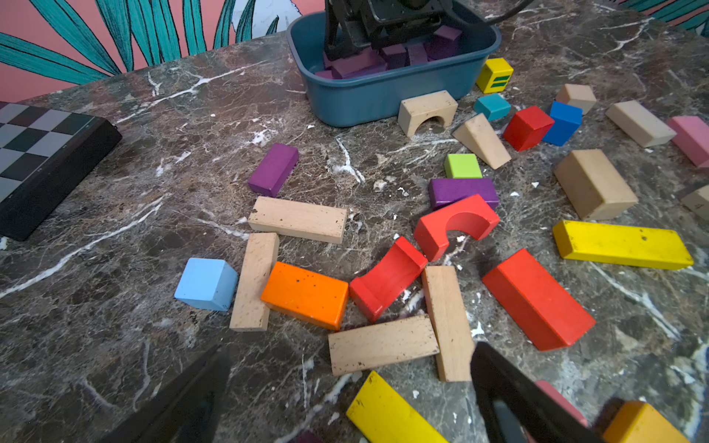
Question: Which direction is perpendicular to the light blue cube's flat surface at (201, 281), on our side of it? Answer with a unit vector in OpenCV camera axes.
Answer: x=0.01, y=-0.50, z=-0.86

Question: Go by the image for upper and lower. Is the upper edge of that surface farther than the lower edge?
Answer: yes

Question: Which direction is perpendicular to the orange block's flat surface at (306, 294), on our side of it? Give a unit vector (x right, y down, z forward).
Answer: x=-0.02, y=-0.50, z=-0.87

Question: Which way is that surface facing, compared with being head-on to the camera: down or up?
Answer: up

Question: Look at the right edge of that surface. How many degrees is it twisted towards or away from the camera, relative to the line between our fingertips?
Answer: towards the camera by 2°

